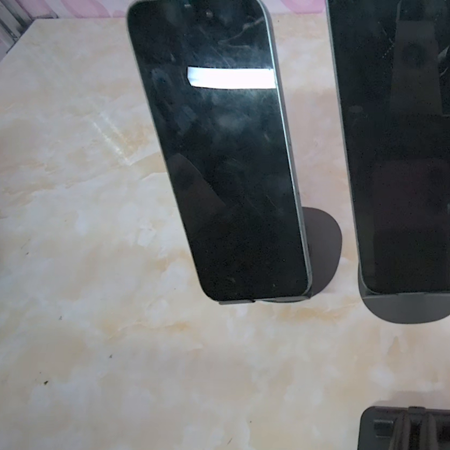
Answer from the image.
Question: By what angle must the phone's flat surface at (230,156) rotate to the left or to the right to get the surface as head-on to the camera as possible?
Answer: Turn it right by 24°

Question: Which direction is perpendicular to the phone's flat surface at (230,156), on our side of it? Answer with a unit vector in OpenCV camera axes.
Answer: (-0.42, 0.21, -0.88)

